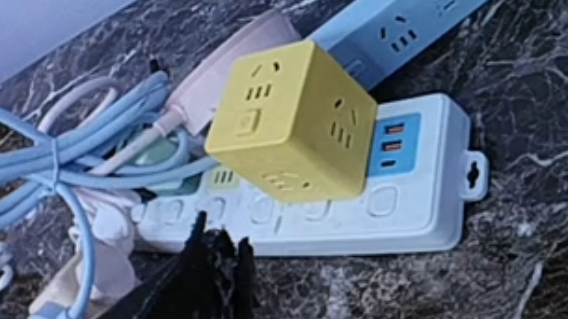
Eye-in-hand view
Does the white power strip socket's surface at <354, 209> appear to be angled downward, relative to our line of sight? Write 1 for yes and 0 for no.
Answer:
0
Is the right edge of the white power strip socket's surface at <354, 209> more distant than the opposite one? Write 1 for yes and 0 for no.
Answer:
0
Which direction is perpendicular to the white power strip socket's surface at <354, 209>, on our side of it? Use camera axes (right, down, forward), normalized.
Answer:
x=-0.65, y=-0.43, z=-0.63
